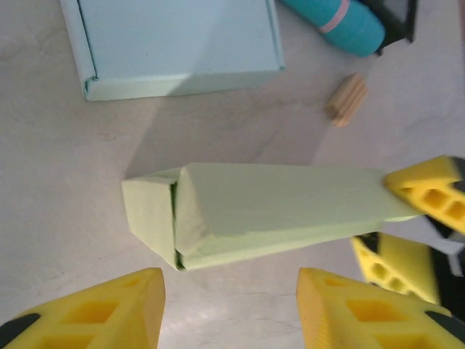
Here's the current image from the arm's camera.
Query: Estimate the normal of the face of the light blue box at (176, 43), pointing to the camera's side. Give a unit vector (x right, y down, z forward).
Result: x=0.51, y=-0.03, z=-0.86
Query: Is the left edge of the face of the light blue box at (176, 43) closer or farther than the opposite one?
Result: Closer
